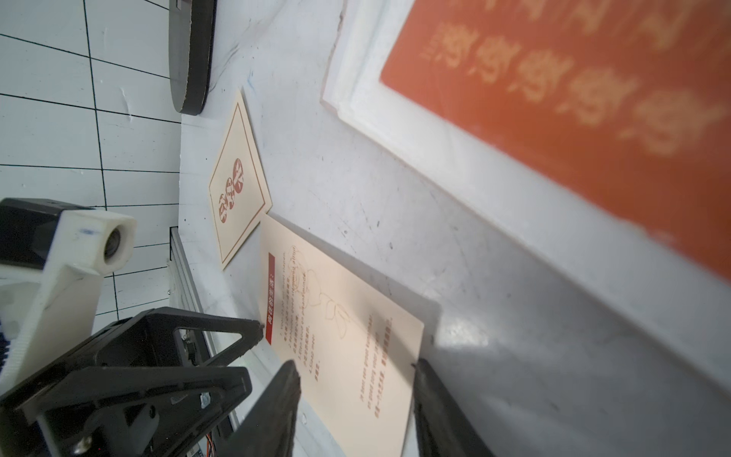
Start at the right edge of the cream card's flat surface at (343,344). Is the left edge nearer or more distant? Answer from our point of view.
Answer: more distant
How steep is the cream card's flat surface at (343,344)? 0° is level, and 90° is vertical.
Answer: 0 degrees
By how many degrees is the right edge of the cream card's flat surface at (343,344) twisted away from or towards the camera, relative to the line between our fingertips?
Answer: 46 degrees towards the camera
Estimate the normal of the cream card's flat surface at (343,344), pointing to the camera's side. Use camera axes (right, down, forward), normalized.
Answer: x=-0.70, y=0.05, z=-0.72
